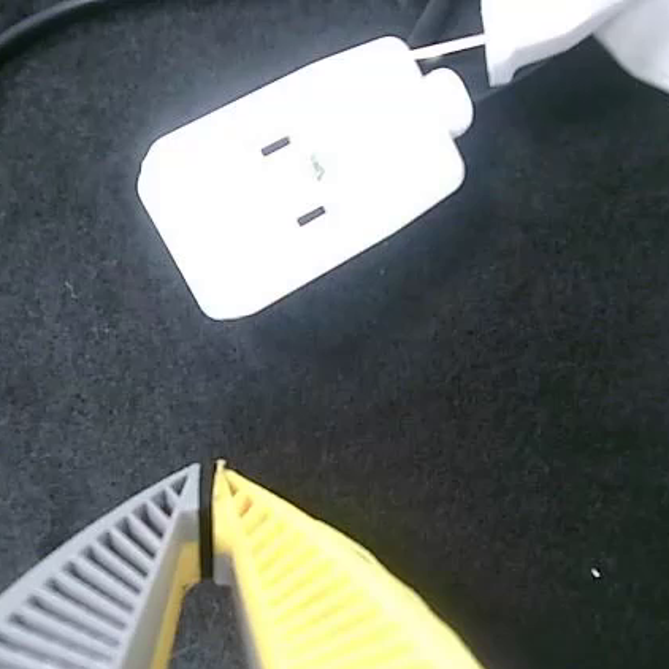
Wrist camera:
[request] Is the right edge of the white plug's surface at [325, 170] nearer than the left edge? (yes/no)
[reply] No.
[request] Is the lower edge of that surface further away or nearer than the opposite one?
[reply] Nearer.
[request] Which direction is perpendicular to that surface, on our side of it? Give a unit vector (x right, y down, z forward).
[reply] x=0.18, y=-0.09, z=-0.98
